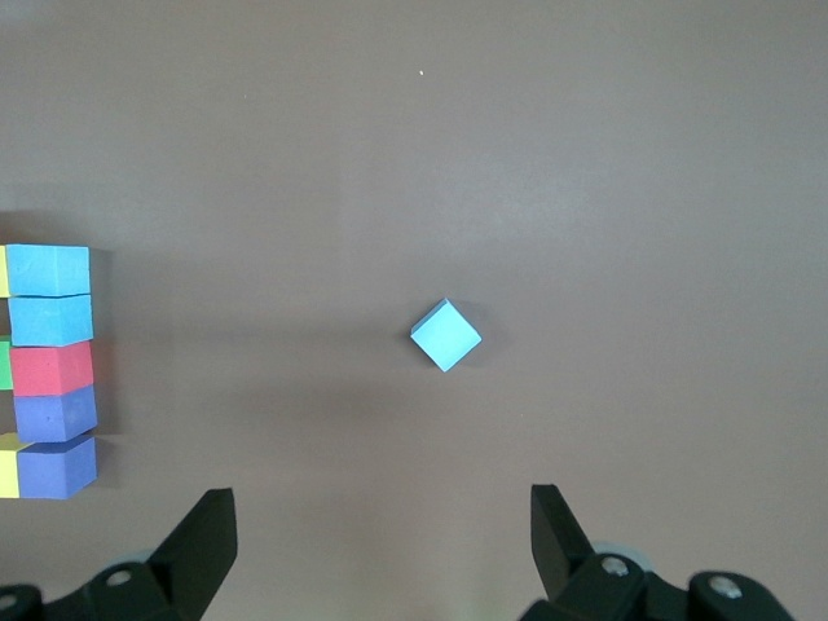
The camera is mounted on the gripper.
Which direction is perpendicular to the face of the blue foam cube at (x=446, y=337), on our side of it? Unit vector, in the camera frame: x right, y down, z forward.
x=-0.04, y=0.11, z=-0.99

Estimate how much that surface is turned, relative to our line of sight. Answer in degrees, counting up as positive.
-9

